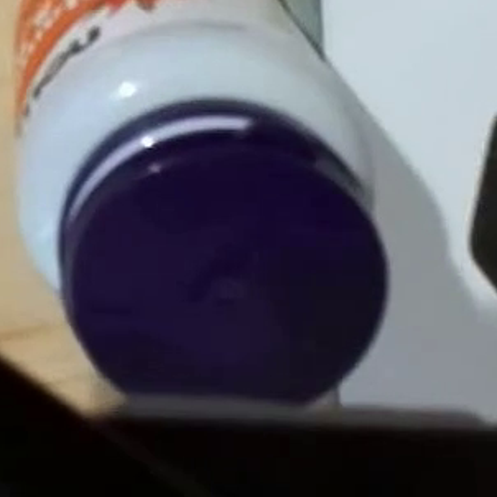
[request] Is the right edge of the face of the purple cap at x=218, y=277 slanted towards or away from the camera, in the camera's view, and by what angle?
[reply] 8° away
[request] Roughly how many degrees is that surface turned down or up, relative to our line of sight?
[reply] 25° down
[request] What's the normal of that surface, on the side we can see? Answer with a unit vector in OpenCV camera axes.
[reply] (0.15, 0.39, -0.91)
